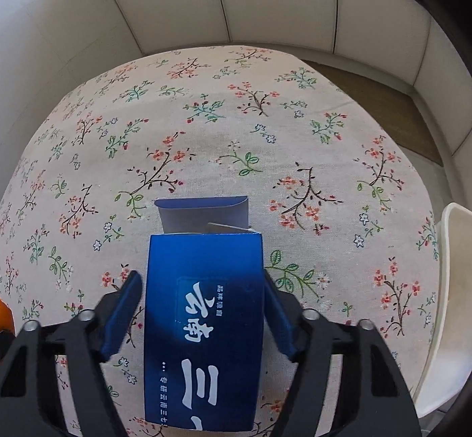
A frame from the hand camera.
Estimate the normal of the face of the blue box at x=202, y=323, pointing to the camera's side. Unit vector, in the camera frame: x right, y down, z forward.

(-0.04, -0.36, -0.93)

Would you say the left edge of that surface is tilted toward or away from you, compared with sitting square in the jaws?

Away.

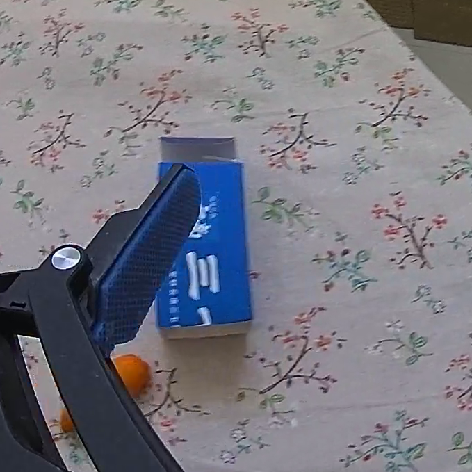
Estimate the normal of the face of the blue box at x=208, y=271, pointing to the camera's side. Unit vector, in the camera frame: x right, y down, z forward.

(-0.10, -0.31, -0.94)

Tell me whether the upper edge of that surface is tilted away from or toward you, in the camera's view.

Away.

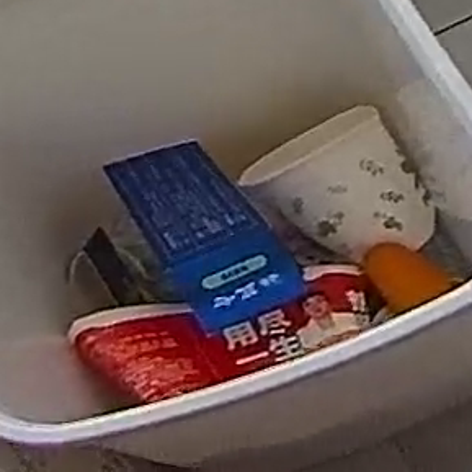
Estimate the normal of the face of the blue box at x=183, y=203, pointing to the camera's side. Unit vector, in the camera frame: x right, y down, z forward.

(-0.30, -0.71, -0.64)

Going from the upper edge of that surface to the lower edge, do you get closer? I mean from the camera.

Yep.

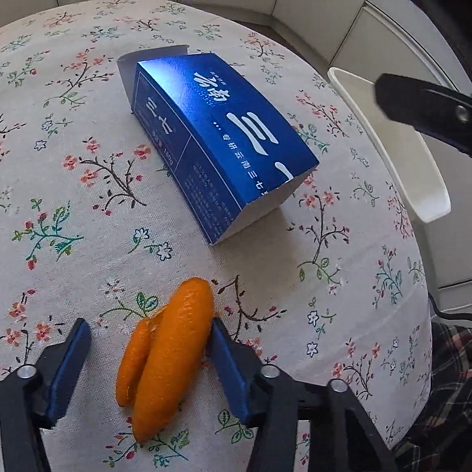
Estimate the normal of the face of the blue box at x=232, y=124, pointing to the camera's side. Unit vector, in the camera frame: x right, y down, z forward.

(0.32, -0.30, -0.90)

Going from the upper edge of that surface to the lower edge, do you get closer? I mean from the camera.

Yep.

